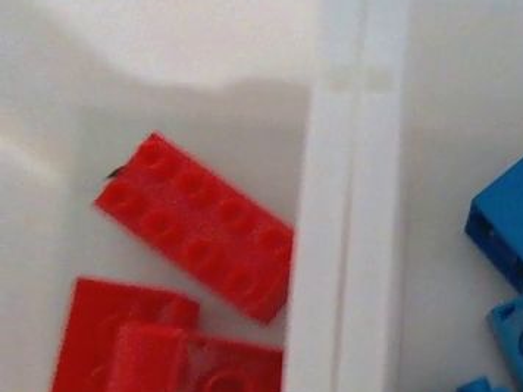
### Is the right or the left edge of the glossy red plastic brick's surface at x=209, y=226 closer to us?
right

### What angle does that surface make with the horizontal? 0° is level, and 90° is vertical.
1°

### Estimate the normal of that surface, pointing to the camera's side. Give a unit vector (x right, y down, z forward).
(-0.25, -0.30, -0.92)

